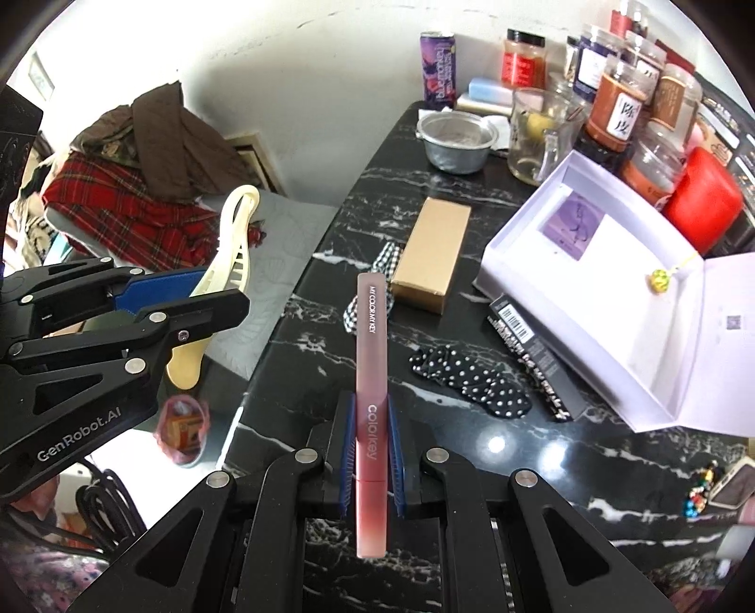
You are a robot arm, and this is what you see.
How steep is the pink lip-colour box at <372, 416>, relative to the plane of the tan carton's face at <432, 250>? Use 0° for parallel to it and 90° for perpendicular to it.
9°
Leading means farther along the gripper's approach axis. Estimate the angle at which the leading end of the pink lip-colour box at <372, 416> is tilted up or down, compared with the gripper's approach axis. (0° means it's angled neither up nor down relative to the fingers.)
up by 61°
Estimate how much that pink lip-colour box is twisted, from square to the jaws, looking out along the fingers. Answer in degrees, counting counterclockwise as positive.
0
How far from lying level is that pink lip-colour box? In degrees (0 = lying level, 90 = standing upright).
8°
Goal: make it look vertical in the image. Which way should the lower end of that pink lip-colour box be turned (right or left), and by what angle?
0°
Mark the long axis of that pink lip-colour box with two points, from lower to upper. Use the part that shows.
<371, 558> and <373, 272>
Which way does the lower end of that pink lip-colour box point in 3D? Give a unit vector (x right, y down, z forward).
x=0.00, y=0.95, z=-0.30
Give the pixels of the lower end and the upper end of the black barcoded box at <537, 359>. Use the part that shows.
<578, 417> and <492, 303>
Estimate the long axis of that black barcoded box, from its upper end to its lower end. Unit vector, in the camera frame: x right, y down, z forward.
x=0.52, y=0.72, z=-0.45
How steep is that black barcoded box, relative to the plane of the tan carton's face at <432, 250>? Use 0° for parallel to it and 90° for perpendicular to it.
0°
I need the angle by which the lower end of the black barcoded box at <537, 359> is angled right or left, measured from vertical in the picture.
right by 37°
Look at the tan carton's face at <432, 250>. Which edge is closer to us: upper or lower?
lower
